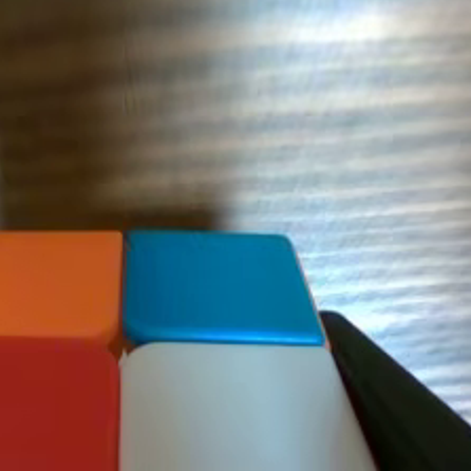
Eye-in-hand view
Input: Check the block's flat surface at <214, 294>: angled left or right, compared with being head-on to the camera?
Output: right
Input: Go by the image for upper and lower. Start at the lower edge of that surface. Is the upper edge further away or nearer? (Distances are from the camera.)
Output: further away
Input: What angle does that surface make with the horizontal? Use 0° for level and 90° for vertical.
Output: 82 degrees
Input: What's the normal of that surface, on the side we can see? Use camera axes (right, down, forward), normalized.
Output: x=0.10, y=-0.83, z=-0.54
